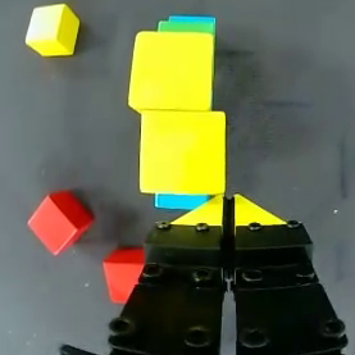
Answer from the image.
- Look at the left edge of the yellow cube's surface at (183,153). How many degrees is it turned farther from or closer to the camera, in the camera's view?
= farther by 6°
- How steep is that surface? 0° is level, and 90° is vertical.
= 1°
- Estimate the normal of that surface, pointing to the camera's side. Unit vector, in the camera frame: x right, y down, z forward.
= (-0.12, 0.08, -0.99)
